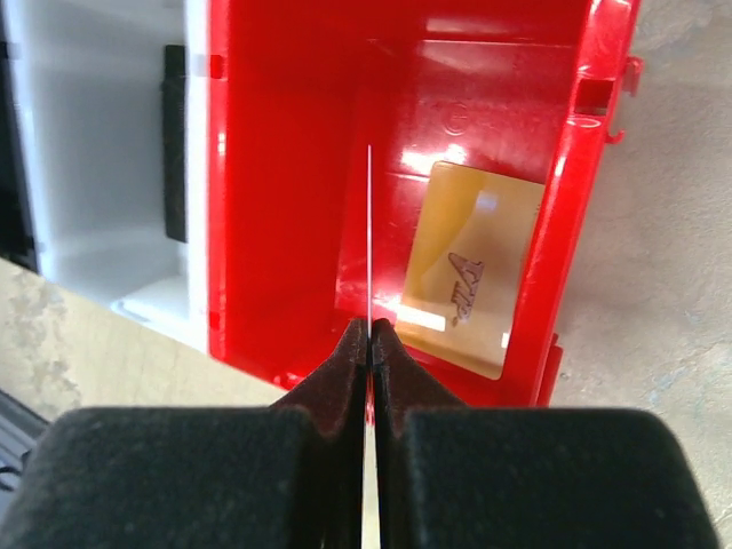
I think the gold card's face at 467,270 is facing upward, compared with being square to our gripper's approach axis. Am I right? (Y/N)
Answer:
Y
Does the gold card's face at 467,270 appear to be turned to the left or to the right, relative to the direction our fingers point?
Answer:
Left.
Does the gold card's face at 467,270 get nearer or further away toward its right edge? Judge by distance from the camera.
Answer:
Nearer.
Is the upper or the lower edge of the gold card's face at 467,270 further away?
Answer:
Lower.
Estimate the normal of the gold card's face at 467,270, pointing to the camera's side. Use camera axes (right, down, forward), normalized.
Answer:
(-0.49, 0.23, -0.84)
